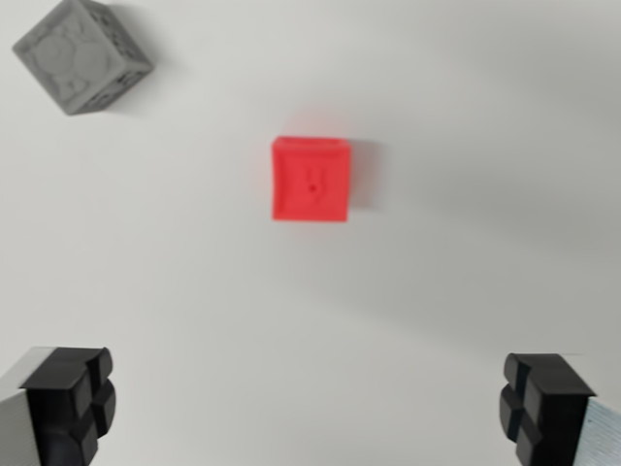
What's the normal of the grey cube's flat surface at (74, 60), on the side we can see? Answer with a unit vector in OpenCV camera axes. (-0.03, 0.28, -0.96)
